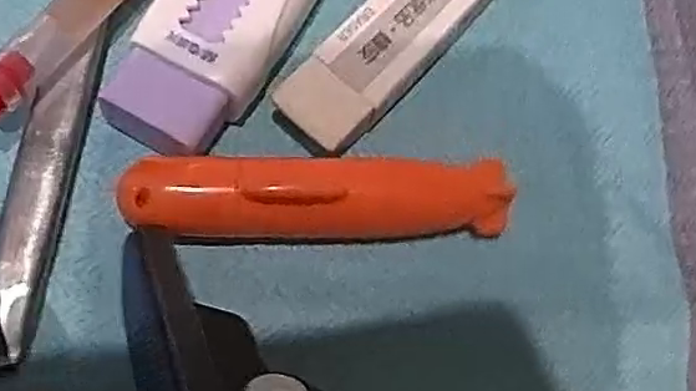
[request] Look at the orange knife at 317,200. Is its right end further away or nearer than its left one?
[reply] further away
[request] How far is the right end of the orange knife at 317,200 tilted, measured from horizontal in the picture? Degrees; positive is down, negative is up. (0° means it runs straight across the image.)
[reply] 1
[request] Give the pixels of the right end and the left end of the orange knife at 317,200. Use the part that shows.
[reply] 515,199 and 118,195
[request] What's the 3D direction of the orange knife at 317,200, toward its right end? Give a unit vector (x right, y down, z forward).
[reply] (0.98, 0.02, 0.21)
